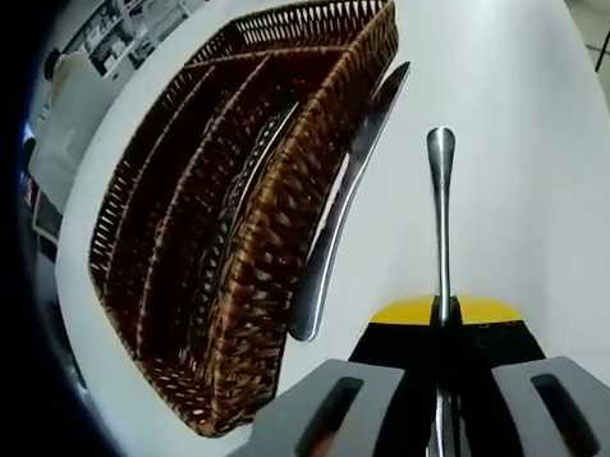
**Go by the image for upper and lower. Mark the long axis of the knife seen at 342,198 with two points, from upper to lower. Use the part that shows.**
403,60 and 298,341

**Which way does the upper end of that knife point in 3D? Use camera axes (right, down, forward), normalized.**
(0.37, -0.91, 0.19)

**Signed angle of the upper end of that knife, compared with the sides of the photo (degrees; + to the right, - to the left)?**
21

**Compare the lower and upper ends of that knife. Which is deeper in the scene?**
Upper

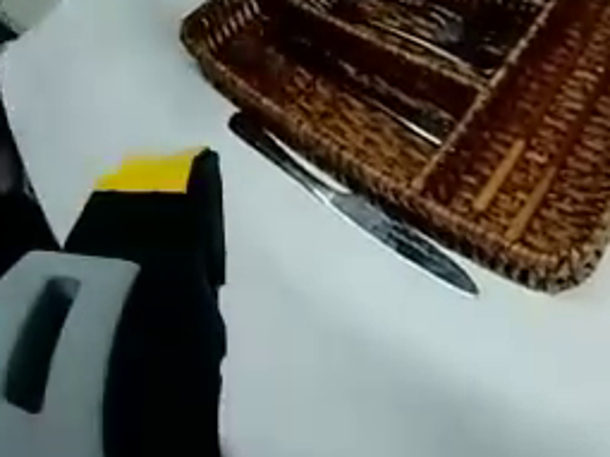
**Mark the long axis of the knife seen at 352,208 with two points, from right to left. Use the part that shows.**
482,284 and 232,117

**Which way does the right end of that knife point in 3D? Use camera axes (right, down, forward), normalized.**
(0.66, 0.52, -0.54)

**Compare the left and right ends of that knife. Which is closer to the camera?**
Right

